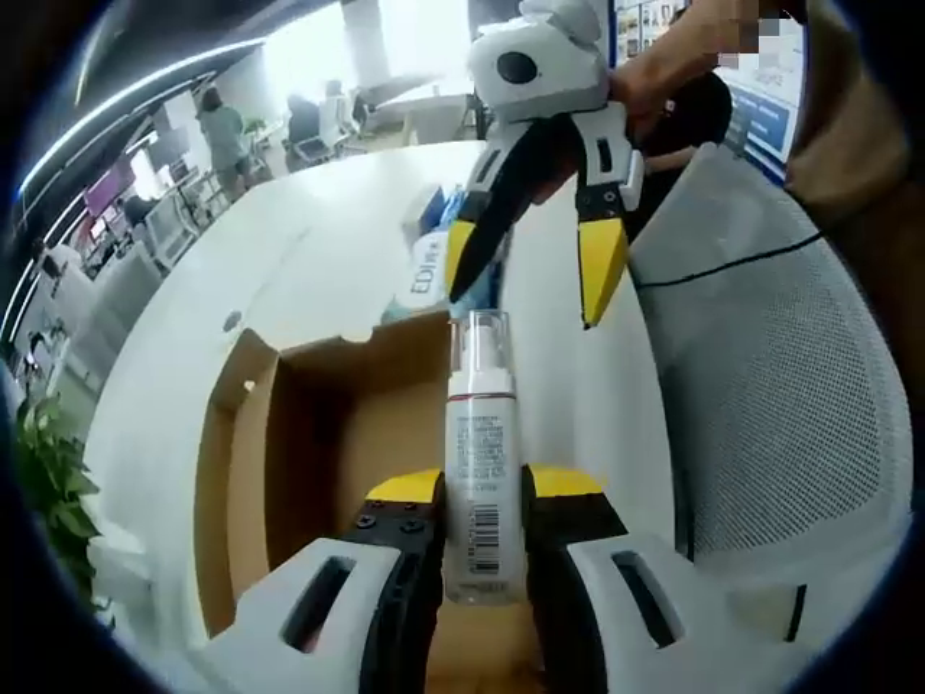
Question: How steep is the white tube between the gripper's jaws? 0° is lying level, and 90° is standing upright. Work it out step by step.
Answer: Ends: upper [479, 311]; lower [484, 604]
Axis, lower to upper (right, down, forward): x=0.01, y=-0.84, z=0.55
Up: x=-0.12, y=-0.59, z=-0.80
Result: 3 deg.

